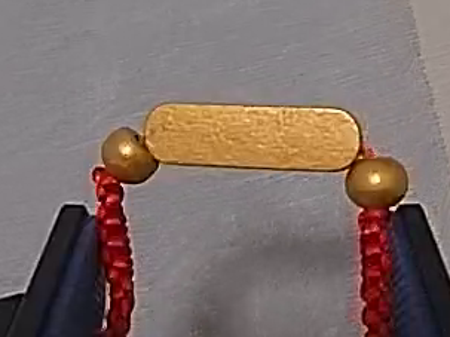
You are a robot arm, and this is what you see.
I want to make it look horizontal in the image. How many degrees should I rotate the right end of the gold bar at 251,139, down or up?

Turn it 2° up

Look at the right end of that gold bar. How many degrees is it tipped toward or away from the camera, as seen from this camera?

8° toward

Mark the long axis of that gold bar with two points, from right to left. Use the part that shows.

363,142 and 140,134

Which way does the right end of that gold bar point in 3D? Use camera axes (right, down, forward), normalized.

x=0.99, y=0.04, z=-0.16

